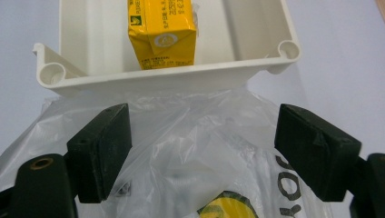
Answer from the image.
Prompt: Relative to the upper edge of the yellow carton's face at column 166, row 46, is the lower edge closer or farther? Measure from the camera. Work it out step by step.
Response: Normal (right, down, forward): [0.12, 0.95, -0.29]
Result: farther

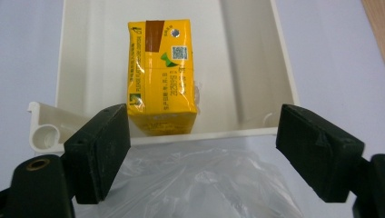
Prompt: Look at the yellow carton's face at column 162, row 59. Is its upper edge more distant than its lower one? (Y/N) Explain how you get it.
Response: Normal (right, down, forward): [0.07, -0.30, -0.95]
Result: Y

